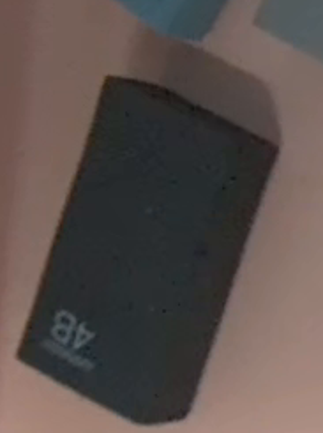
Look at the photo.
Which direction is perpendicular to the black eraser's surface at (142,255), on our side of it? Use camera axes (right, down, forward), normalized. [-0.65, 0.00, -0.76]
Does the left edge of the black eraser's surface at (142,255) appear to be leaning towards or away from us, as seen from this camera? Away.
